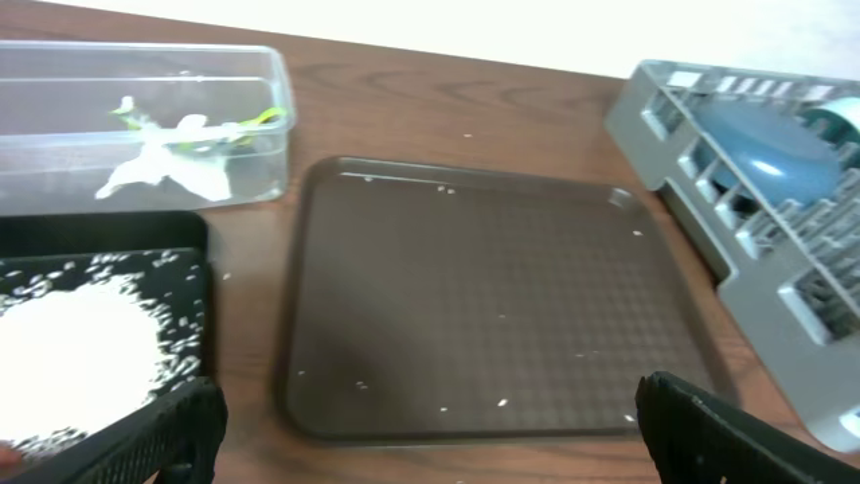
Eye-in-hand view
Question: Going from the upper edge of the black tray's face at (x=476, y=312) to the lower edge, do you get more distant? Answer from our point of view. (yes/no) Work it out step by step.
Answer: Normal (right, down, forward): (0.19, -0.62, -0.76)
Result: no

